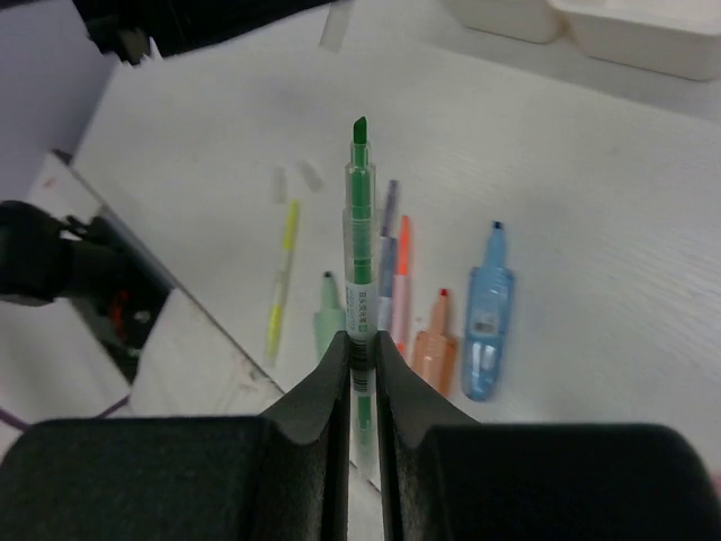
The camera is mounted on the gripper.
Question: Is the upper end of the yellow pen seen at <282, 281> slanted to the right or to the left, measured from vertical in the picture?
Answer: Right

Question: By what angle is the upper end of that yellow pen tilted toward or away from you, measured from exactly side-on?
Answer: 6 degrees away

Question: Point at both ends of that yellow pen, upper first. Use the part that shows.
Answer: <295, 199> and <269, 363>

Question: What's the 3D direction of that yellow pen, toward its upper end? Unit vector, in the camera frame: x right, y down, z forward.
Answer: [0.14, -0.98, 0.15]

